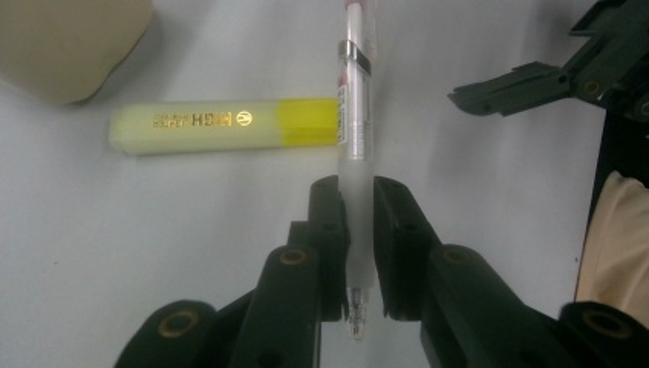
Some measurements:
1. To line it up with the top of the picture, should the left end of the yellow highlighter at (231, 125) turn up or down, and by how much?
turn it 1 degree up
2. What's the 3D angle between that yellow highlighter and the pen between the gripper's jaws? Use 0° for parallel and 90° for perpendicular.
90 degrees
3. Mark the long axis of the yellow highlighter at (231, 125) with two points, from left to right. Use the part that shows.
(107, 128) and (336, 123)
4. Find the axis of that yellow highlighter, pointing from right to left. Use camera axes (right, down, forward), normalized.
[-0.99, 0.04, -0.12]
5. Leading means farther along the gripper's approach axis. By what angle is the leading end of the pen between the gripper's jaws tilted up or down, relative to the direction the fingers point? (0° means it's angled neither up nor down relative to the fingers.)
72 degrees up
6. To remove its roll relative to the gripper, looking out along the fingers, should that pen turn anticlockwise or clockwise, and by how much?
turn it 2 degrees clockwise
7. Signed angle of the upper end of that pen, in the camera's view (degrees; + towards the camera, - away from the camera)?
-3
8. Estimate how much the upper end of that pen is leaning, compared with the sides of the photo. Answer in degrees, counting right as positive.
-2
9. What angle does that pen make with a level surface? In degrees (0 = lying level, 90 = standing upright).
14 degrees
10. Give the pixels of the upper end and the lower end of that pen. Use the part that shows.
(350, 0) and (362, 339)
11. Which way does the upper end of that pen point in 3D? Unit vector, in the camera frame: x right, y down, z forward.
[-0.03, -1.00, 0.02]
